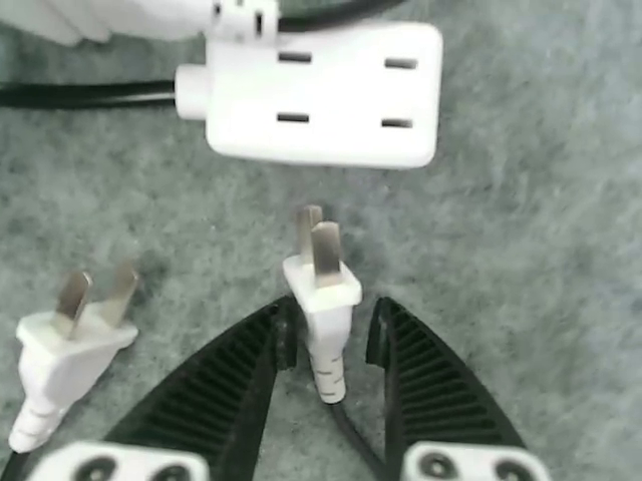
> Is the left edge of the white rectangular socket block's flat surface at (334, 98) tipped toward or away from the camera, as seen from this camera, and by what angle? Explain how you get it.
Normal (right, down, forward): (0.05, 0.15, -0.99)
Result: toward the camera by 5°
